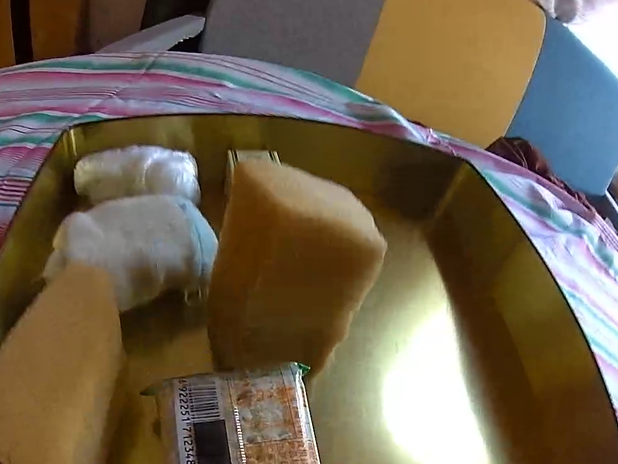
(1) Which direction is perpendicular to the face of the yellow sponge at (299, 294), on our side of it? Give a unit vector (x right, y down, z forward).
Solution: x=0.19, y=0.58, z=-0.79
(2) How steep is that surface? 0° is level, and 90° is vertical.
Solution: 83 deg
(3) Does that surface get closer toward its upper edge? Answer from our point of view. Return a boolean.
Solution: true
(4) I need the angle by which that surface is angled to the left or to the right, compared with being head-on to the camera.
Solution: right by 13 deg
